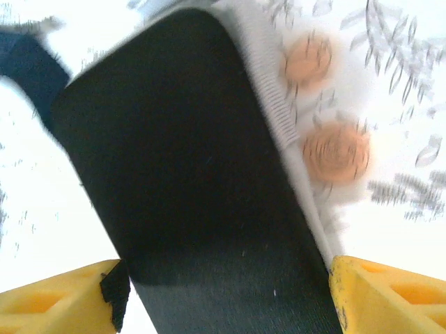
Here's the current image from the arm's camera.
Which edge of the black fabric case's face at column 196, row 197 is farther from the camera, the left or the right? left
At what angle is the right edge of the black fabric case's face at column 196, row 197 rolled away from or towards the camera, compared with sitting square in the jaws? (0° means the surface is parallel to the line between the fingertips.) towards by 6°
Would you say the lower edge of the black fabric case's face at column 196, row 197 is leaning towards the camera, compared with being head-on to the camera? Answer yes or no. no
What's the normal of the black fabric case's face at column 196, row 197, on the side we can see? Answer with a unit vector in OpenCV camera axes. (-0.10, 0.19, -0.98)
